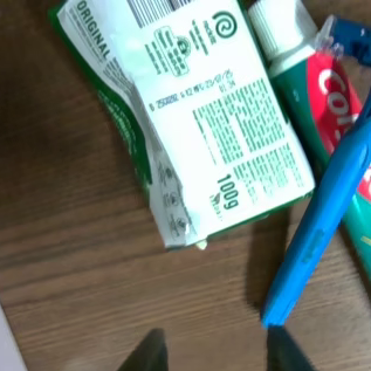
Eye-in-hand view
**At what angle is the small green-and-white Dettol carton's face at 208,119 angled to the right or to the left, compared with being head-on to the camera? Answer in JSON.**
{"direction": "none", "degrees": 0}

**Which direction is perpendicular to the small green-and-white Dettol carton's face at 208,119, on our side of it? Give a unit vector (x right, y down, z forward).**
(-0.06, 0.18, -0.98)

